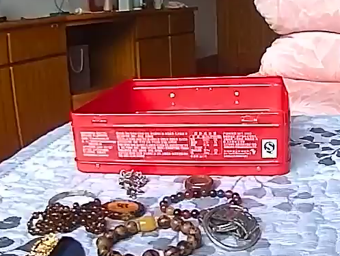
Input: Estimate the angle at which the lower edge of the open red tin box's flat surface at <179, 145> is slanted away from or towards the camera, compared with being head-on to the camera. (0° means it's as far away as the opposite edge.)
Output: 19 degrees away
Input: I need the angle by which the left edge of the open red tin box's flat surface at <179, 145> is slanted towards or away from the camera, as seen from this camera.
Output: 12 degrees away
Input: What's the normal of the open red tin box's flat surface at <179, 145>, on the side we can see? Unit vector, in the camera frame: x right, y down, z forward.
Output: [-0.22, 0.28, -0.93]
